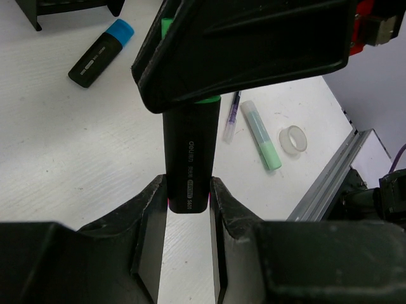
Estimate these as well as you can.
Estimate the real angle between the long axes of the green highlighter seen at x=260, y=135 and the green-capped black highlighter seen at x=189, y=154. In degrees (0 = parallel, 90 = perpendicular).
43°
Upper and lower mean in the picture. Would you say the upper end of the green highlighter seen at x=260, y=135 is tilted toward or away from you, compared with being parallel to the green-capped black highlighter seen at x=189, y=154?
away
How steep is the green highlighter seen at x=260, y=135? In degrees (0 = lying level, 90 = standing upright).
2°
